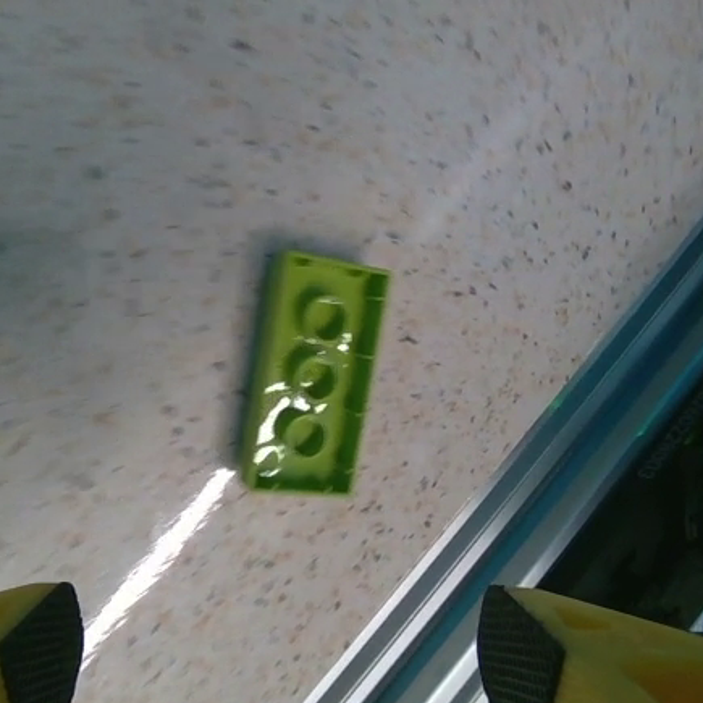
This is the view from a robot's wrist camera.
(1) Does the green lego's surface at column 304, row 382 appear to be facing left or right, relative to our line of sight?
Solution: right
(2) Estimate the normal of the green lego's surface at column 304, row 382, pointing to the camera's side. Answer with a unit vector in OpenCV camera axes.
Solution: x=0.44, y=0.07, z=-0.89
